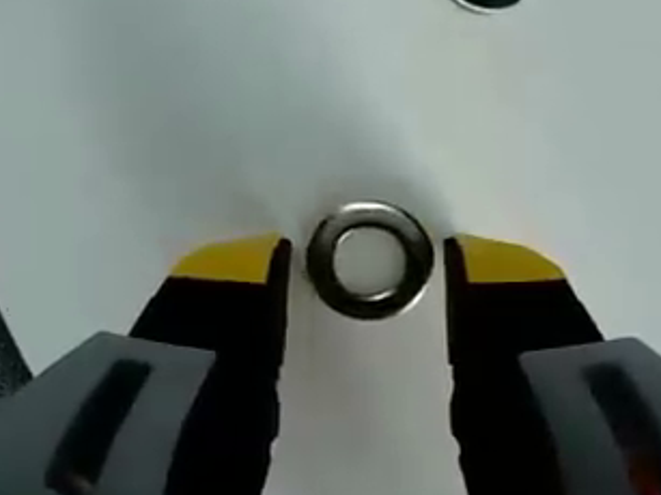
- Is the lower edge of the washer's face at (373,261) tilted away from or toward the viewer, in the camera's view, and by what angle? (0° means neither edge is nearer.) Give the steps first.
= Normal (right, down, forward): [-0.07, 0.09, -0.99]
Result: 7° away.
